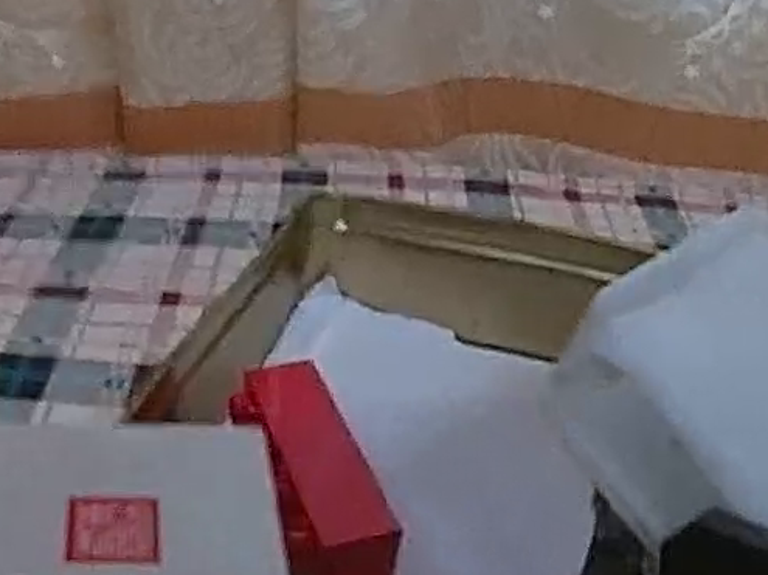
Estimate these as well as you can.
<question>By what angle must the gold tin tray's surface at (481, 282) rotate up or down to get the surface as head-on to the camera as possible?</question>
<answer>turn it 21 deg up</answer>
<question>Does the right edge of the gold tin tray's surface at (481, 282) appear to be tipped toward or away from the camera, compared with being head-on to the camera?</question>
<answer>toward the camera</answer>
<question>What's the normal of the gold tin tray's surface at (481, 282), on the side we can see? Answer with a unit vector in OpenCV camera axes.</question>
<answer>x=-0.23, y=0.37, z=-0.90</answer>
